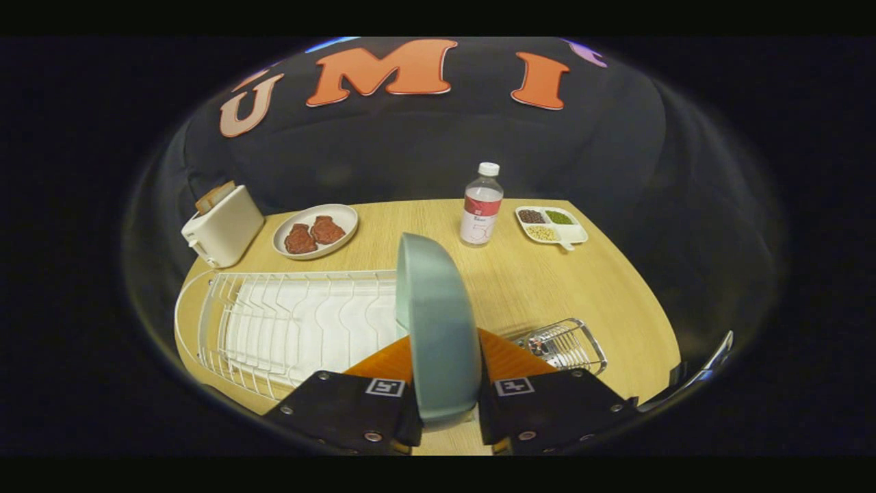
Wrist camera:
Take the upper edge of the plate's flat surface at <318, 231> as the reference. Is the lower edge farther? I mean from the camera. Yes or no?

No.

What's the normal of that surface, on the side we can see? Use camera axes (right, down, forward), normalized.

[0.04, -0.71, -0.71]

